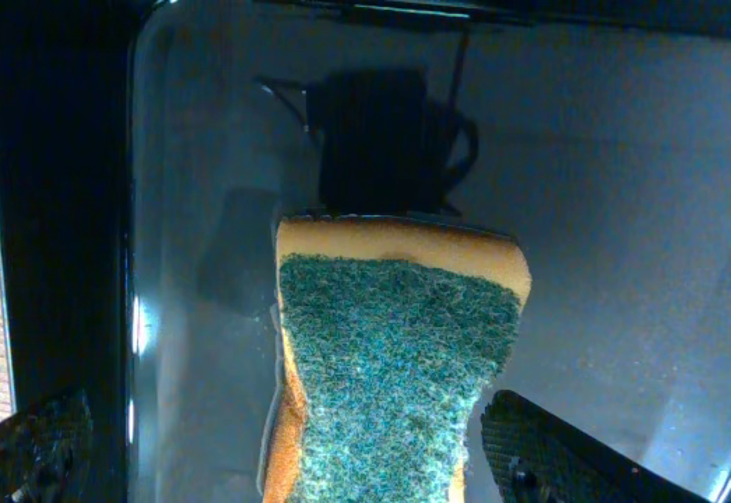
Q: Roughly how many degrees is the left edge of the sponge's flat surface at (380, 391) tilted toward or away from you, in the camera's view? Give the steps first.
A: Normal (right, down, forward): [0.06, 0.19, -0.98]
Result: 5 deg toward me.
